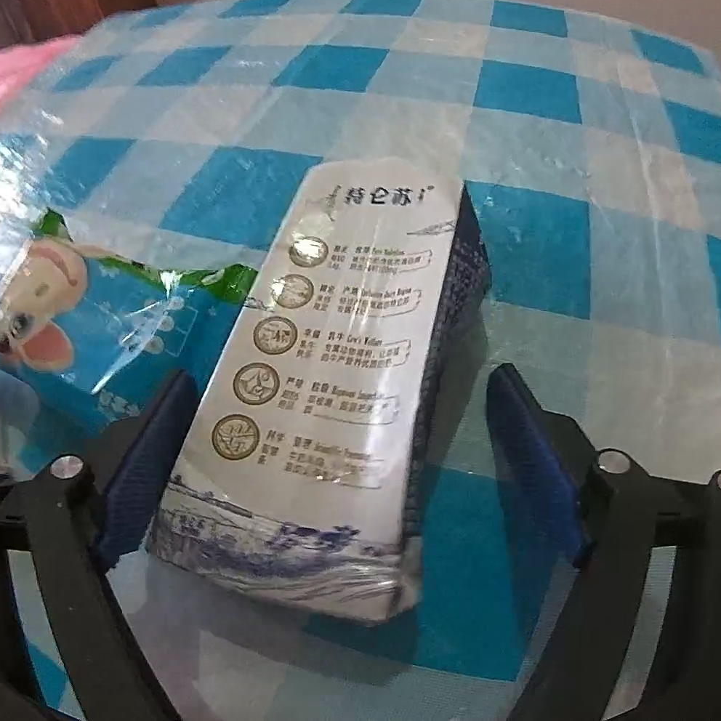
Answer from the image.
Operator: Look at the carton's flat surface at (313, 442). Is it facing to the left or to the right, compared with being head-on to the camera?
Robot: To the left
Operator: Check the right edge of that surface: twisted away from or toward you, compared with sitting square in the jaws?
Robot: Toward me
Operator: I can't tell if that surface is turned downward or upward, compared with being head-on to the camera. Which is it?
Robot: Upward
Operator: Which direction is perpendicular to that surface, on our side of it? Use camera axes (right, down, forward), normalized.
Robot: x=-0.16, y=-0.53, z=-0.84
